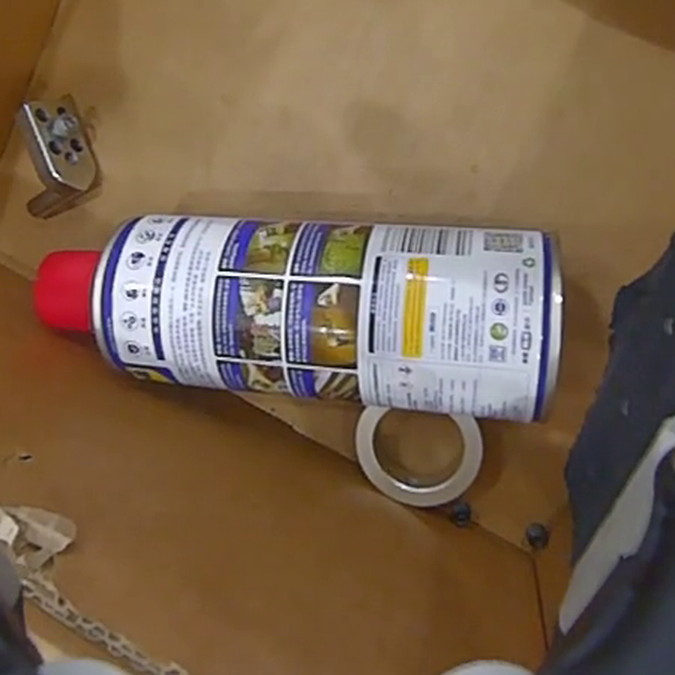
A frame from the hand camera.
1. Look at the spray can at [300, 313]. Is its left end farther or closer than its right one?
Farther.
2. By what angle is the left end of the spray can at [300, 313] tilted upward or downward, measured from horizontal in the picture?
Up by 4 degrees.
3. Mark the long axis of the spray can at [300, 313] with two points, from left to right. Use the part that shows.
[34, 295] and [561, 331]
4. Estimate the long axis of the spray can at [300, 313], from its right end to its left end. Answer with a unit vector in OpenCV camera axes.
x=-0.97, y=-0.07, z=0.21
